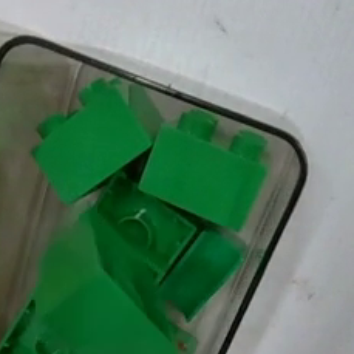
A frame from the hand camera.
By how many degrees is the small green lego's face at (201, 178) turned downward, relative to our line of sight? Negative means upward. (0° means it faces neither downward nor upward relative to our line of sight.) 7
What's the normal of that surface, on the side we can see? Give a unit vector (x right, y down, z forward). (-0.13, 0.12, -0.98)
